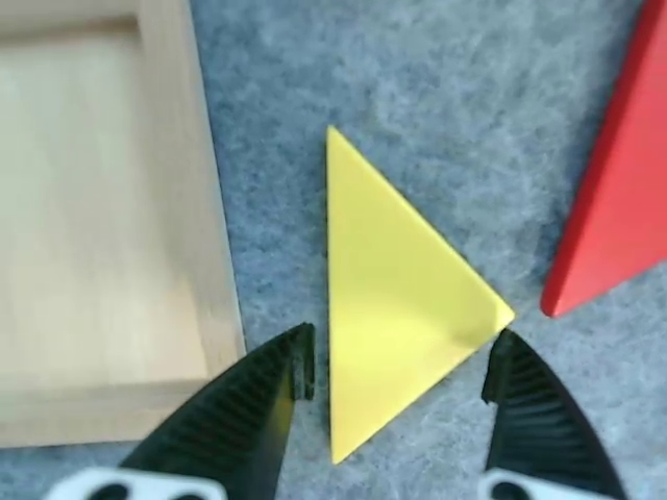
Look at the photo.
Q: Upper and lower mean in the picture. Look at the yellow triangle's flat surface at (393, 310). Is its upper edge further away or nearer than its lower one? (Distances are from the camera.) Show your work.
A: Normal (right, down, forward): (-0.08, 0.24, -0.97)
Result: Nearer.
